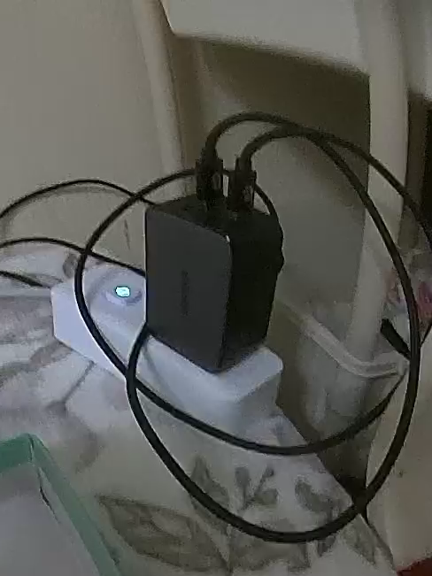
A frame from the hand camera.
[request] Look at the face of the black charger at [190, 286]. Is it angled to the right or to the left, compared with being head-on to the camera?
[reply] left
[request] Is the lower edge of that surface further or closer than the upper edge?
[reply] further
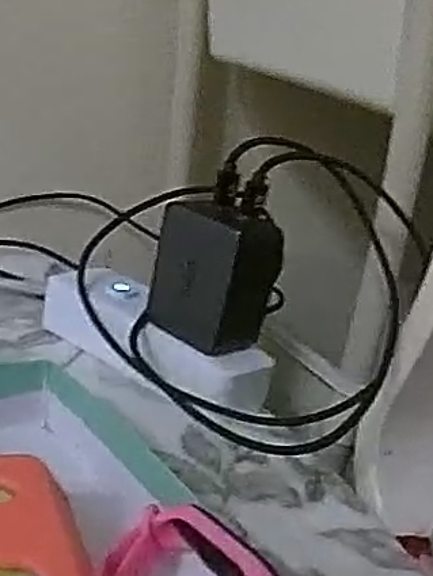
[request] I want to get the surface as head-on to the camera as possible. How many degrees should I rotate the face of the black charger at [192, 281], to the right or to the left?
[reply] turn it right by 35 degrees
